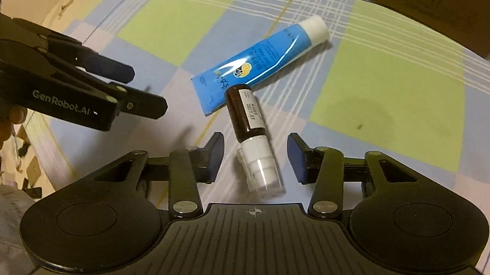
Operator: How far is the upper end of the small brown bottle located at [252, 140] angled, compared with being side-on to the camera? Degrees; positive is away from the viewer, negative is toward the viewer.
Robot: 13
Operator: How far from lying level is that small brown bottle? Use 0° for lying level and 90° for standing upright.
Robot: 8°
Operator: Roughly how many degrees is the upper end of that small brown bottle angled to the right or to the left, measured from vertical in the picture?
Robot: 17° left
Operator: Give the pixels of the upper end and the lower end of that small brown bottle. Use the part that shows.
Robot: [236, 85] and [269, 196]
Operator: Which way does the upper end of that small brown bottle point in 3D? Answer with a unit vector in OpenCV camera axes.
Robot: (-0.27, -0.93, 0.24)
